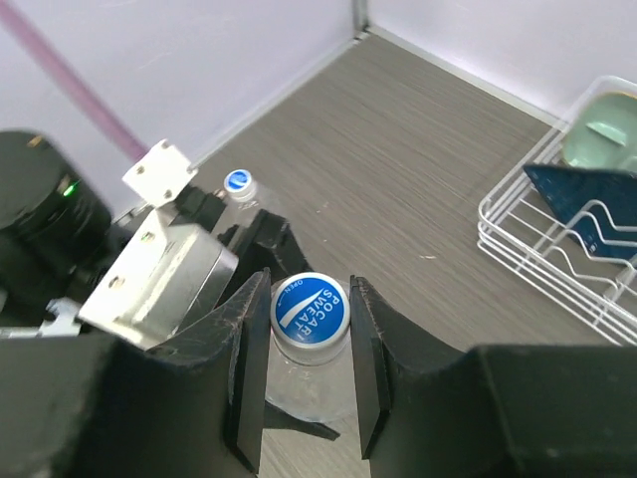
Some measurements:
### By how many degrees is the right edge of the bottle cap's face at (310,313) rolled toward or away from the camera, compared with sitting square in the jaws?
1 degree toward.

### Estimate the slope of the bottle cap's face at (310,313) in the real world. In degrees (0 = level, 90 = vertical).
10 degrees.

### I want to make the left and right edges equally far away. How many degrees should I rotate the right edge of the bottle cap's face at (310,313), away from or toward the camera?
Turn it 2 degrees away from the camera.

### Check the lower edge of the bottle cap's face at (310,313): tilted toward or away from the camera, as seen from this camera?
Toward.

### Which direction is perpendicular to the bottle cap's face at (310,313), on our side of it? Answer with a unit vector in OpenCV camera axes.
(-0.01, -0.39, -0.92)

